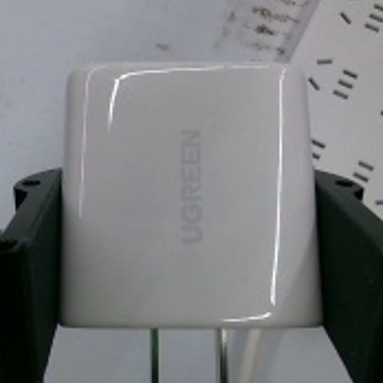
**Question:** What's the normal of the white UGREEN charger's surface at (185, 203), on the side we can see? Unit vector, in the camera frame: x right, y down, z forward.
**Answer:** x=0.09, y=-0.18, z=-0.98

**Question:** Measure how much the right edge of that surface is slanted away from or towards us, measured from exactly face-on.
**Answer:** away from us by 4°

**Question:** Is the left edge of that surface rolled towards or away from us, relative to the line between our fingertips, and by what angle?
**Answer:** away from us by 1°

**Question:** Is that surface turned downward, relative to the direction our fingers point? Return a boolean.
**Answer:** false

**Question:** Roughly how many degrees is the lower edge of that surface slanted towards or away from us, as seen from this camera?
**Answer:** towards us by 9°

